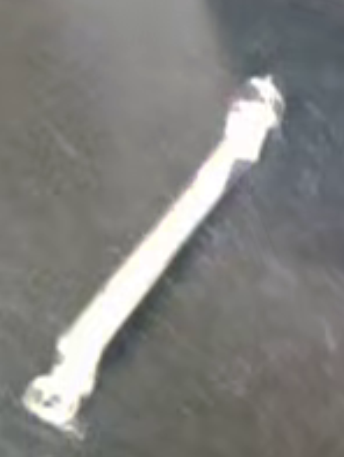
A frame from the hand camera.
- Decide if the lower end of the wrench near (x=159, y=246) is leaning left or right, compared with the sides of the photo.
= left
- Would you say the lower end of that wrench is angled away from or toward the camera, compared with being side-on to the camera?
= toward
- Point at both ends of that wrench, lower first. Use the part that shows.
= (x=31, y=413) and (x=281, y=88)
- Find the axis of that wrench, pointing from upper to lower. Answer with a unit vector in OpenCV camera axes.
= x=-0.56, y=0.74, z=-0.37
